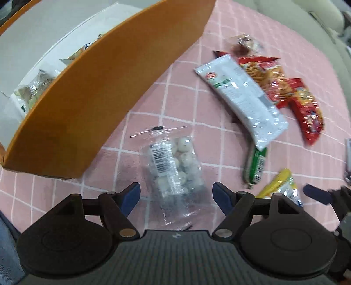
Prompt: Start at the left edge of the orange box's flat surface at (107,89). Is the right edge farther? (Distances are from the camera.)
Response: yep

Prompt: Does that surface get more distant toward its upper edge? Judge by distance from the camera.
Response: nope

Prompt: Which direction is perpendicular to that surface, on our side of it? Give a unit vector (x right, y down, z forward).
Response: x=0.83, y=0.55, z=-0.01

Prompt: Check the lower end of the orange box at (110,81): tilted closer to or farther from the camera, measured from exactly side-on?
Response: closer

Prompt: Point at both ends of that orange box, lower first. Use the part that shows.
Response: (36,193) and (216,0)

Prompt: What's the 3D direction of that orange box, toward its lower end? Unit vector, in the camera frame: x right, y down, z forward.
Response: x=-0.54, y=0.80, z=-0.26

